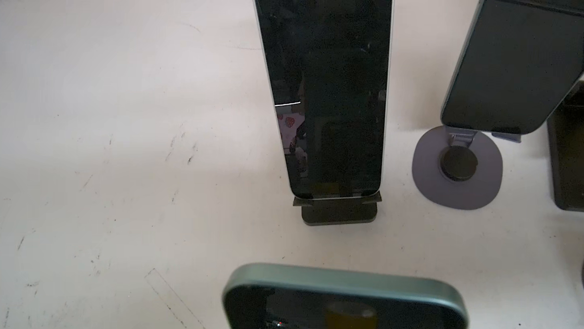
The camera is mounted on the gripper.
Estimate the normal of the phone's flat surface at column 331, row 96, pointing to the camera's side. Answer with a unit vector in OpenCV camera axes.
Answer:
(-0.12, 0.52, -0.85)
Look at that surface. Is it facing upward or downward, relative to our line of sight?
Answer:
downward
